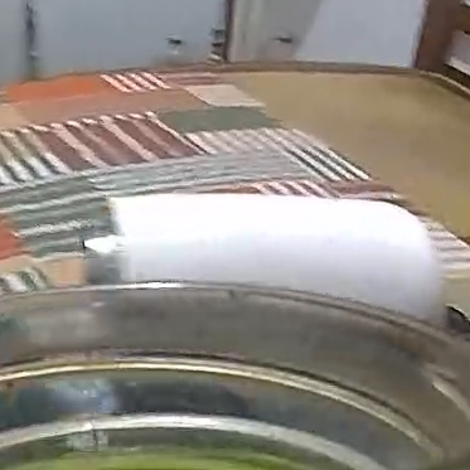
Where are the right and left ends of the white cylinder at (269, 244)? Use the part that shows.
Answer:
(449, 265) and (89, 238)
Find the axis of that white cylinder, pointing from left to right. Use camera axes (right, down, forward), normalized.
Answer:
(0.98, 0.05, 0.20)
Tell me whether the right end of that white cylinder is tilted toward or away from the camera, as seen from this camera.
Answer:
Away.
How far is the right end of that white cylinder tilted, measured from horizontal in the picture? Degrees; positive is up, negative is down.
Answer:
-4
